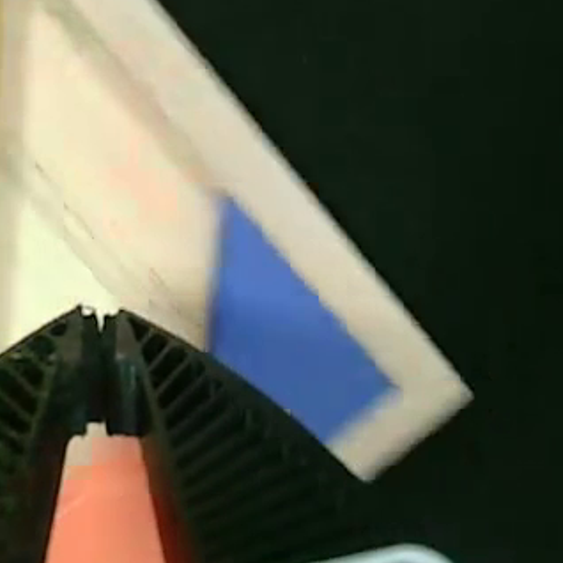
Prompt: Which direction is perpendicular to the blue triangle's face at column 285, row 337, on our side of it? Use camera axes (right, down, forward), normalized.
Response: [0.17, 0.32, -0.93]

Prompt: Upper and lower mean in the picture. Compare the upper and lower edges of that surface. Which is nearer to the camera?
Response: upper

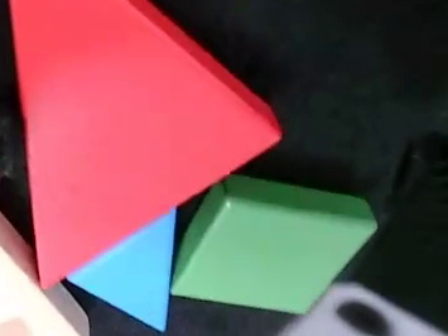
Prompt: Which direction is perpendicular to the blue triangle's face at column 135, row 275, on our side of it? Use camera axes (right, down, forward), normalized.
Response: [0.17, 0.70, -0.69]

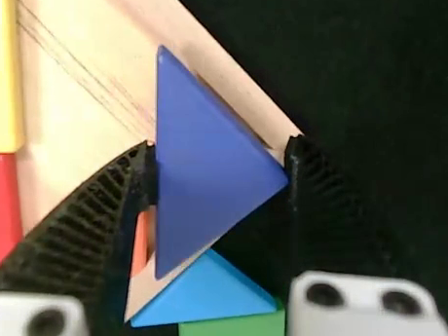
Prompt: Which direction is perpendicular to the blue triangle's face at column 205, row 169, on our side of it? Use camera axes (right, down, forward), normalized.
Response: [-0.02, 0.38, -0.92]

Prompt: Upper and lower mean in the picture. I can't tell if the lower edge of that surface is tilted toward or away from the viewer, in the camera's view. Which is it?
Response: away

